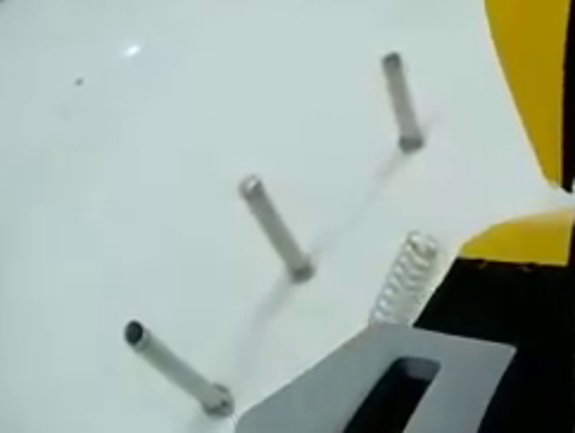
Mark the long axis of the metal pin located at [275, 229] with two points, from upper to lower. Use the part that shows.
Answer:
[246, 179] and [308, 277]
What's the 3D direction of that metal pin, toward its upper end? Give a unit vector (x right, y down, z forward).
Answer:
(-0.37, -0.64, -0.67)
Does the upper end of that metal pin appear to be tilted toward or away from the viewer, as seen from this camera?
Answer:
Toward.
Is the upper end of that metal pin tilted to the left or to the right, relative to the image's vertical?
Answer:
Left.
